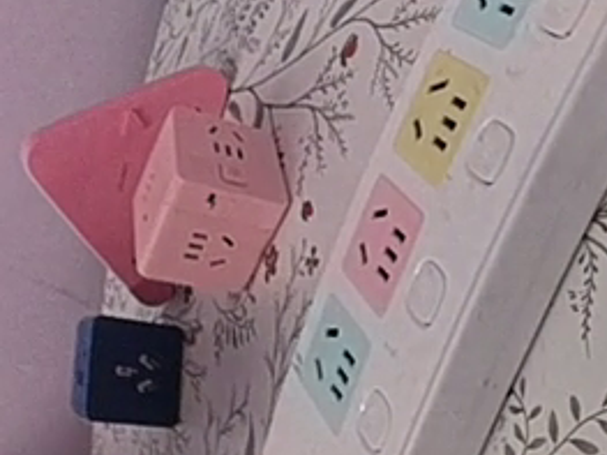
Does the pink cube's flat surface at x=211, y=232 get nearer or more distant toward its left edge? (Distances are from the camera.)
Nearer.
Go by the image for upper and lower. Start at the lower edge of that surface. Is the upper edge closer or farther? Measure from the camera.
Closer.
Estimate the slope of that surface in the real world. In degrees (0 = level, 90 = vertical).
89 degrees.
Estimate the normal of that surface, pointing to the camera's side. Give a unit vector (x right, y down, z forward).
[0.22, 0.66, -0.72]
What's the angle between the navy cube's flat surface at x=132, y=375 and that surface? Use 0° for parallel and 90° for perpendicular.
46 degrees.
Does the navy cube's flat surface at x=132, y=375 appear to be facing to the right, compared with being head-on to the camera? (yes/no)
Yes.
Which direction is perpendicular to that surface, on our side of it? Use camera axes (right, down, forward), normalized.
[0.44, -0.07, -0.89]
